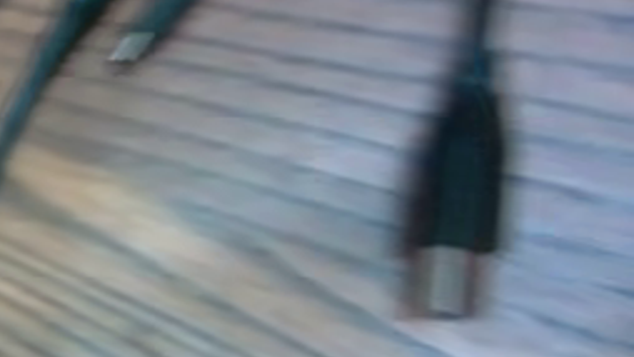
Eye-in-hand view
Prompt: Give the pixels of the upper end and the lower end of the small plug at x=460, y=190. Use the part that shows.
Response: x=478, y=53 and x=443, y=318

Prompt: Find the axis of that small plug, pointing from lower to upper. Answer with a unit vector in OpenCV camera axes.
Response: x=0.03, y=-0.99, z=0.14

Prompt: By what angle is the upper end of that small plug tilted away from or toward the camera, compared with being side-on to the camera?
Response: 7 degrees away from the camera

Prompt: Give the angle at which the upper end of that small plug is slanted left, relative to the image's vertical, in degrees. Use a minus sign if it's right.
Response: -8

